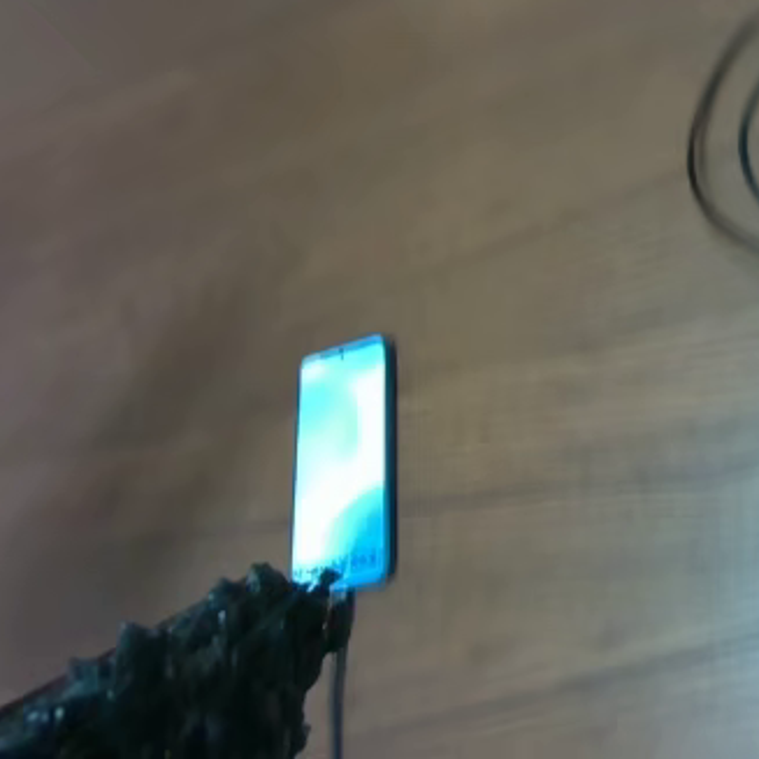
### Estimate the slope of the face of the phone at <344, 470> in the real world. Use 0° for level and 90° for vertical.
1°

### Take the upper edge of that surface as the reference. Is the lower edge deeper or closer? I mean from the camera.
Closer

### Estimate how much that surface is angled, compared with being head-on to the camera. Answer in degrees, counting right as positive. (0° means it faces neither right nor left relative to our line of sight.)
-44

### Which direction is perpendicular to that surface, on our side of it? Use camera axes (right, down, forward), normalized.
[-0.65, -0.26, -0.72]

